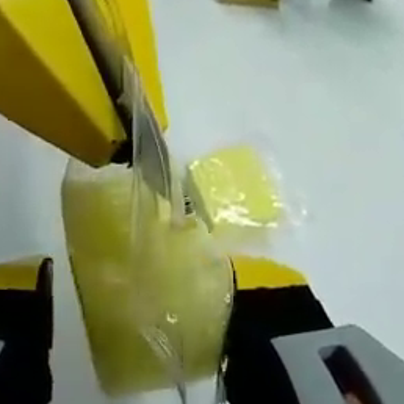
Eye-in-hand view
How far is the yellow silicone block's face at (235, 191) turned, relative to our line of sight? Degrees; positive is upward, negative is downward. 35
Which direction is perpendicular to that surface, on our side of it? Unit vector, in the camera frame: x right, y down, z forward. x=0.06, y=-0.54, z=-0.84
